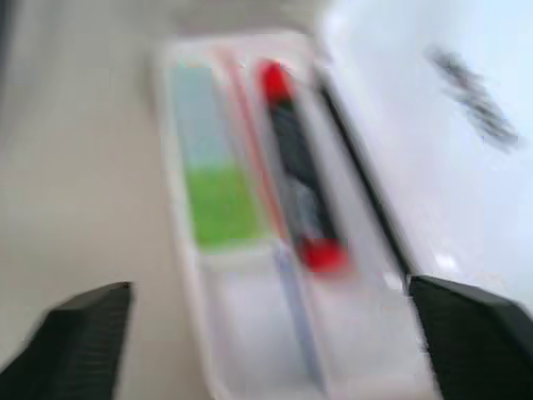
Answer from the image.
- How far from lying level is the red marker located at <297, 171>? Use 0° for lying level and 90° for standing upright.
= 0°
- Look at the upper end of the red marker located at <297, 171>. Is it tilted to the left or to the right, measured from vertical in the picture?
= to the left
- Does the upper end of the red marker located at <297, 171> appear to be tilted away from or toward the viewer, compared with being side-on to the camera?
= away from the viewer
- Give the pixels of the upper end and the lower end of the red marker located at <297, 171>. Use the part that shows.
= <269, 61> and <322, 274>
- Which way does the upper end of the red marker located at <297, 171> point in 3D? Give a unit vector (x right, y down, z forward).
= (-0.17, -0.82, 0.54)
